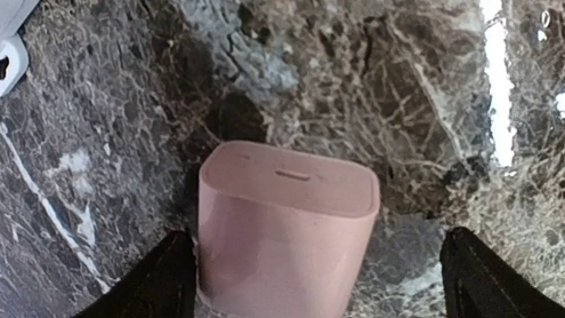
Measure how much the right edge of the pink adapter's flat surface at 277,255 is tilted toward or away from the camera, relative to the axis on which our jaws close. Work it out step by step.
Normal (right, down, forward): [-0.14, 0.36, -0.92]
Line between the fingertips: [0.99, 0.00, -0.10]
Result: Toward the camera by 3°.
